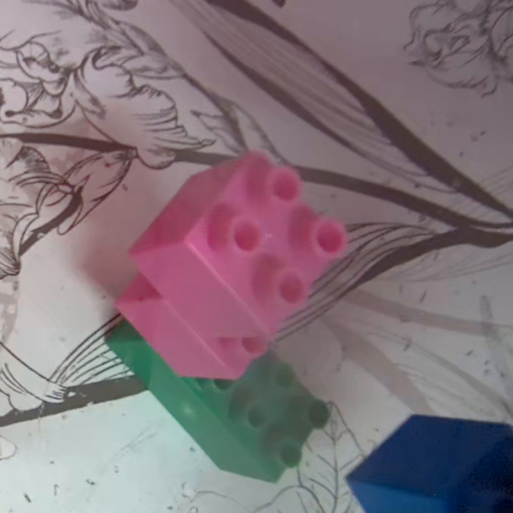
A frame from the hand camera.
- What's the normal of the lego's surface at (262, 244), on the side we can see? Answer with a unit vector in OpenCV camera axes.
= (0.69, -0.11, -0.72)
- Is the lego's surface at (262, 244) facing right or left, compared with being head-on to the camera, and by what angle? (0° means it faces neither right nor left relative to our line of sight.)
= right by 44°
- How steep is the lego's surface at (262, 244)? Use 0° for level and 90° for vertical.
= 6°
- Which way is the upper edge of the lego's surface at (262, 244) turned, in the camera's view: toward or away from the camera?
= away from the camera
